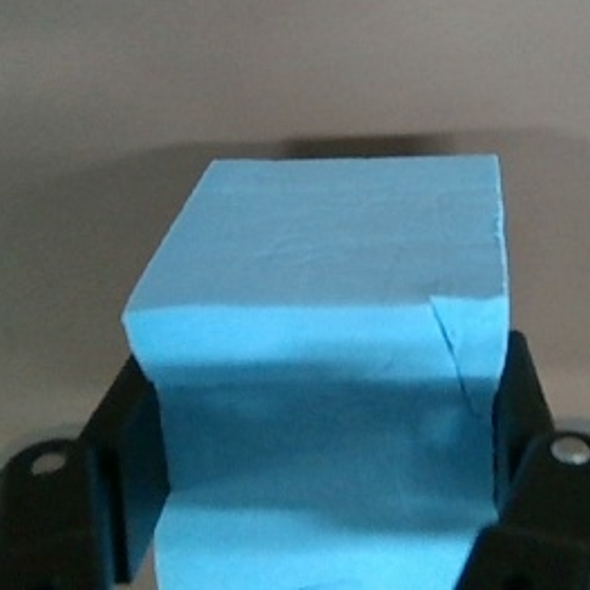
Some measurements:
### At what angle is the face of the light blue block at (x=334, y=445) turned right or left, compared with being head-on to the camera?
6 degrees left.

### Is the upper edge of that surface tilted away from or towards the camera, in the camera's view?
Towards.

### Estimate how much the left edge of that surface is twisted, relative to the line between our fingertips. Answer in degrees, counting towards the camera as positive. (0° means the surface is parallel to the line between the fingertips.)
-3

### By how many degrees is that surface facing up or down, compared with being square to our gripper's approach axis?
7 degrees down.

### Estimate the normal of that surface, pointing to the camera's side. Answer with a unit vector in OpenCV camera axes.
[-0.13, 0.49, -0.86]

